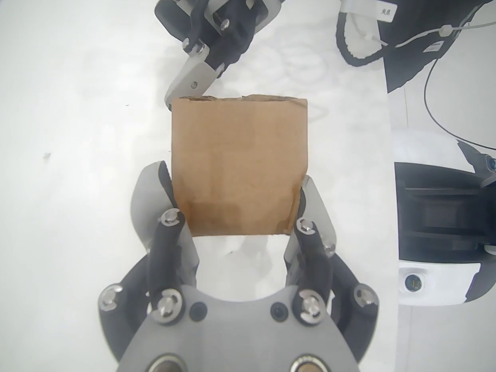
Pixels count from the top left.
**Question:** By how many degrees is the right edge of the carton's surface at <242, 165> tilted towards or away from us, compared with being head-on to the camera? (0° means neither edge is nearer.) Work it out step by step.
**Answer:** Normal (right, down, forward): x=0.11, y=0.10, z=-0.99
Result: 5° away.

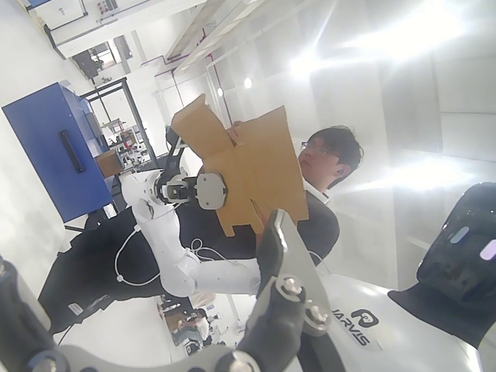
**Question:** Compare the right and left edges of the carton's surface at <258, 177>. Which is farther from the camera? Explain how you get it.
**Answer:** Normal (right, down, forward): x=-0.55, y=0.21, z=-0.81
Result: Left.

